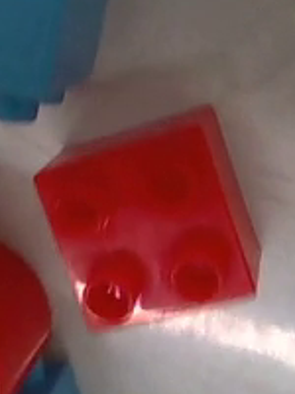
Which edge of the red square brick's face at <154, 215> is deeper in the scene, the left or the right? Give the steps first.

Normal (right, down, forward): (-0.15, 0.30, -0.94)
Result: left

